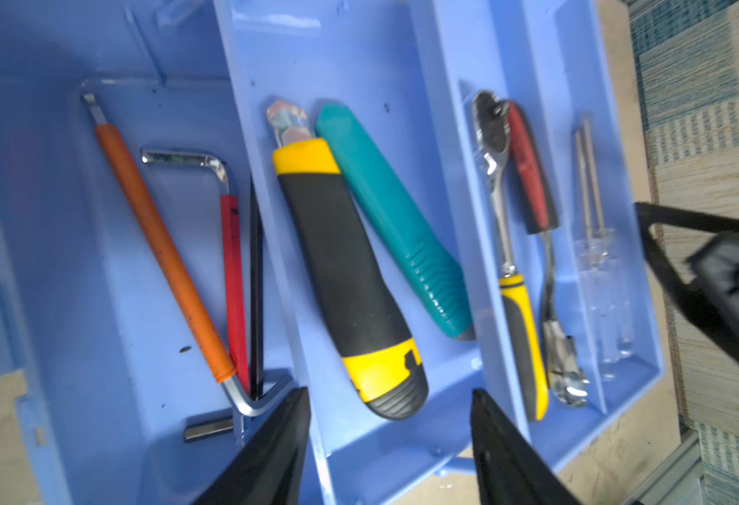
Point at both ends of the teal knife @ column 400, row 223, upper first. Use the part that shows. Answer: column 325, row 105 and column 471, row 336
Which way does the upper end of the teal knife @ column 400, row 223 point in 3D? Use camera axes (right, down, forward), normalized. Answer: x=-0.57, y=-0.81, z=-0.14
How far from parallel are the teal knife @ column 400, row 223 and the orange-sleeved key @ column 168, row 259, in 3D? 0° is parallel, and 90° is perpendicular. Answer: 12°
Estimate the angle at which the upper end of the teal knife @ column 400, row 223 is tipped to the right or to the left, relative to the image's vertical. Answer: to the left by 32°
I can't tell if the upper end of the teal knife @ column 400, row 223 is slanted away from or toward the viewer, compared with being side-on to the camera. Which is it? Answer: toward the viewer
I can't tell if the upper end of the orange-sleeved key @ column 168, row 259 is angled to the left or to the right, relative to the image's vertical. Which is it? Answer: to the left
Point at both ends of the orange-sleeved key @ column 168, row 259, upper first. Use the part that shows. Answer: column 98, row 114 and column 227, row 379
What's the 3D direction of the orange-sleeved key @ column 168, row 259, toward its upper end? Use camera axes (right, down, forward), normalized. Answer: x=-0.39, y=-0.91, z=-0.11
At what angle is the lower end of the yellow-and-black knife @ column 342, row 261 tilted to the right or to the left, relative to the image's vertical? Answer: to the right by 21°
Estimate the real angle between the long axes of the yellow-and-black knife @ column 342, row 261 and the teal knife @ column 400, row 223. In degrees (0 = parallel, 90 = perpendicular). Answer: 14°
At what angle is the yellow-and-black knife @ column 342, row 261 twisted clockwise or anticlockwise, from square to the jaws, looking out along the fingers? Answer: anticlockwise by 24°
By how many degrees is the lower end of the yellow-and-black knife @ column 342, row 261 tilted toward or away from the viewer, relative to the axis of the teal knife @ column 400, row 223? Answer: toward the viewer by 4°
